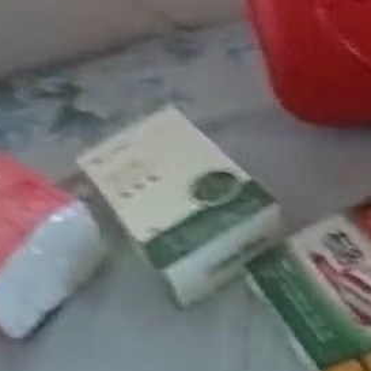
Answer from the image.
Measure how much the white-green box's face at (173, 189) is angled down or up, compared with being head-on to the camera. up by 49°
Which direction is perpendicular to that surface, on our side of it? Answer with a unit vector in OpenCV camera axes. (-0.28, -0.73, -0.63)
